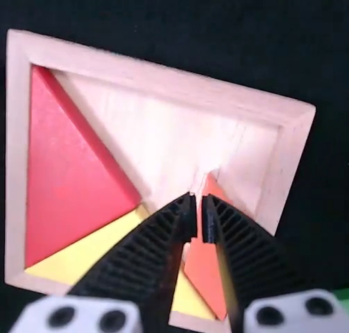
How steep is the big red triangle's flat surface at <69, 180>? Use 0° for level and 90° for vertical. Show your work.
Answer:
Normal (right, down, forward): (-0.22, 0.27, -0.94)
Up: (-0.21, 0.30, -0.93)
Result: 2 degrees
